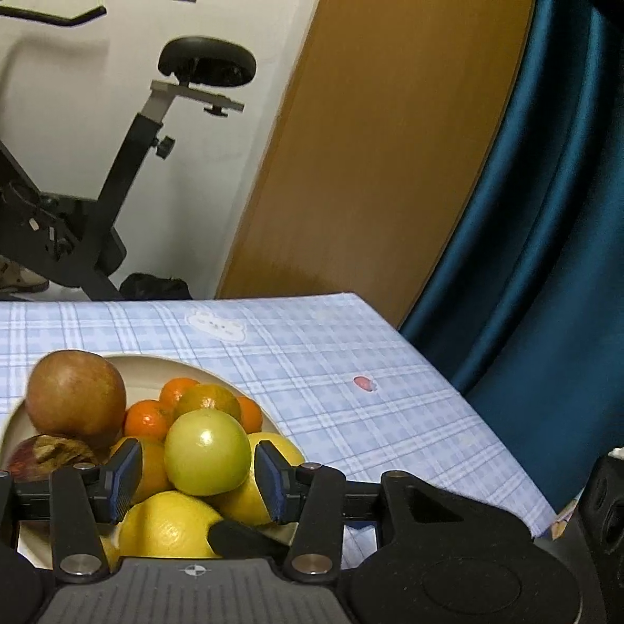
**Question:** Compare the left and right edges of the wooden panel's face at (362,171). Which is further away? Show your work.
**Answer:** Normal (right, down, forward): (0.12, 0.51, -0.85)
Result: Right

